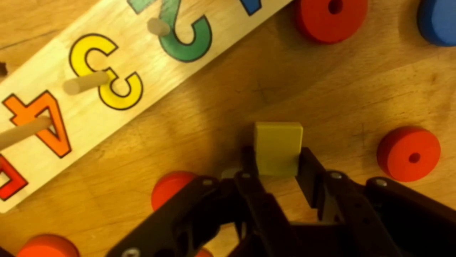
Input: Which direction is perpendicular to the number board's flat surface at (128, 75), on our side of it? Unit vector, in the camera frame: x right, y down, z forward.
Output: [0.06, 0.34, -0.94]
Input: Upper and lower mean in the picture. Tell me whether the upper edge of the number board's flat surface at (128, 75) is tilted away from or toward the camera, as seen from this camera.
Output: toward
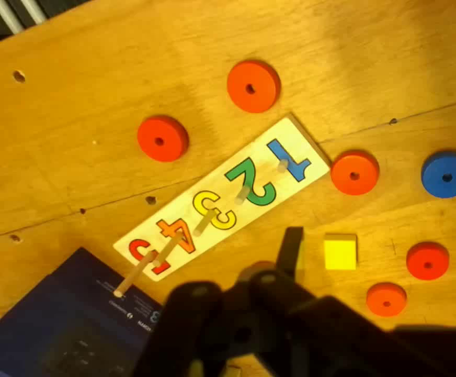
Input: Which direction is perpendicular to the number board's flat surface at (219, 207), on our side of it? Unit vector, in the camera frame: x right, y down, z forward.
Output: [-0.32, 0.49, -0.81]
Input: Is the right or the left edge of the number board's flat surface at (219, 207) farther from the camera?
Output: left
